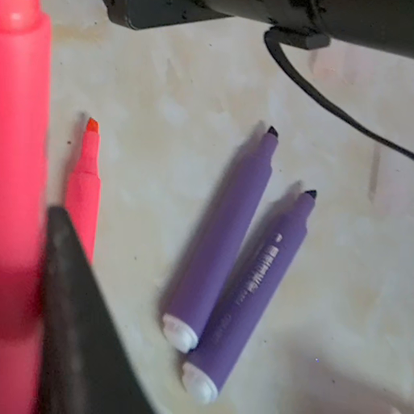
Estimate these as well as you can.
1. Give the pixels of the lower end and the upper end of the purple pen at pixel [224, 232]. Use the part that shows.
[173, 346] and [271, 127]
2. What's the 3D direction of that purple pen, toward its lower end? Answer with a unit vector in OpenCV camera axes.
x=-0.44, y=0.74, z=-0.52
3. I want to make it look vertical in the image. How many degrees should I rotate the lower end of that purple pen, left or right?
turn it 24 deg right
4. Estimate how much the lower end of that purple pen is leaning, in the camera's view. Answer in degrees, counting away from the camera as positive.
-31
